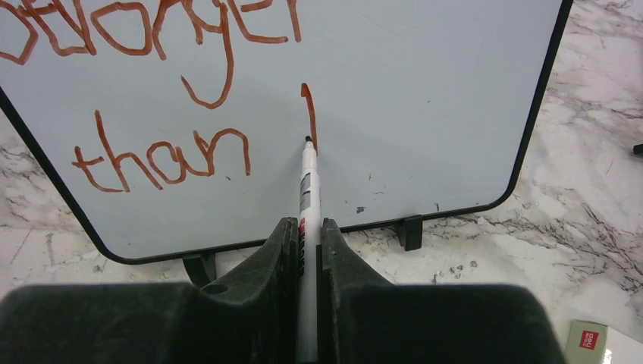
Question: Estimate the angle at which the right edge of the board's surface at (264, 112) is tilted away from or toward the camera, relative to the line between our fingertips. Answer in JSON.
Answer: {"direction": "away", "degrees": 7}

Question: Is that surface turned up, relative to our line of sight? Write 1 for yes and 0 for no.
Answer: 0

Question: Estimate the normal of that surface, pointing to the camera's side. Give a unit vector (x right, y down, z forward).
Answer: [0.12, 0.56, -0.82]

